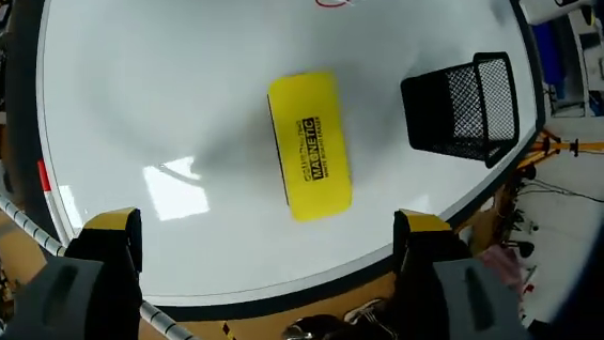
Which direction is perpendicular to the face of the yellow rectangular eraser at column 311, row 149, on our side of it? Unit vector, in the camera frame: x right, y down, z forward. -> (0.19, 0.20, -0.96)
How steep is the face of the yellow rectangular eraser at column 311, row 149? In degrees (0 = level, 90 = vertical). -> 1 degree
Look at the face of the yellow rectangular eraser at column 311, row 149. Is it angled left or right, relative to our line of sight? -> Right
